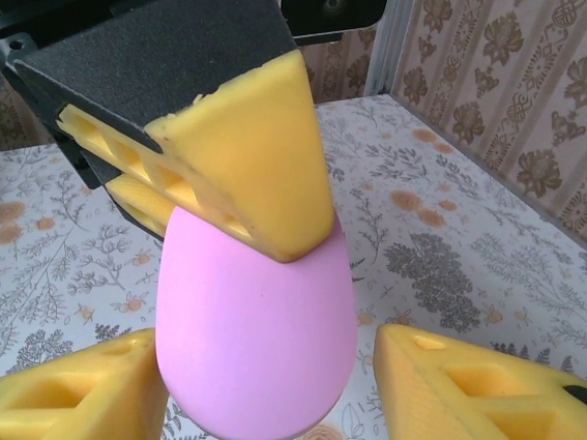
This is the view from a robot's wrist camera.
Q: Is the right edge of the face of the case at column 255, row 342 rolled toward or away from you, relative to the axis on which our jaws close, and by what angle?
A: 4 degrees away from me
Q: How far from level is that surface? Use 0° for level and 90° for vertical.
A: 22 degrees
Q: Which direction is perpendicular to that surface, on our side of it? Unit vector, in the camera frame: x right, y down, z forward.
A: (0.11, -0.41, -0.91)
